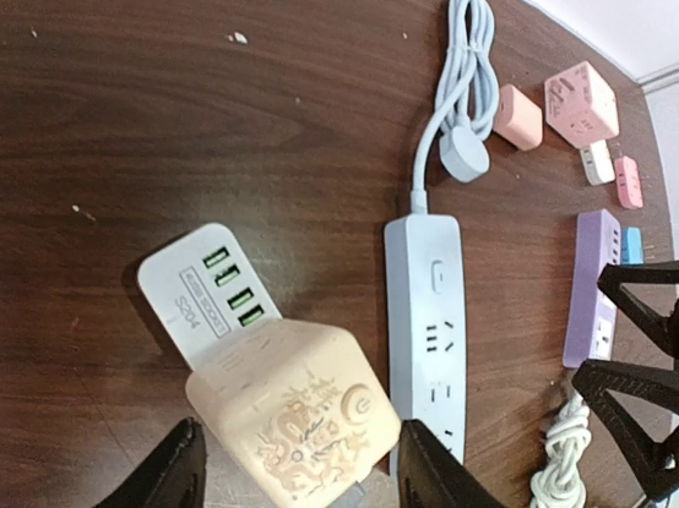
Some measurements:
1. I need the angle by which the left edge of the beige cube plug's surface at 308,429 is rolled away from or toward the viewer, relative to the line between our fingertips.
26 deg toward.
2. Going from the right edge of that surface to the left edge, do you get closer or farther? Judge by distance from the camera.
Closer.
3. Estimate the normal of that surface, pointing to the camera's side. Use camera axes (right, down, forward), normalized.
(0.52, -0.08, -0.85)
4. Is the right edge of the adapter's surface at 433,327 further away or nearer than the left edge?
Further away.
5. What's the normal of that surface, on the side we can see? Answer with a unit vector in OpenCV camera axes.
(0.46, -0.10, -0.88)
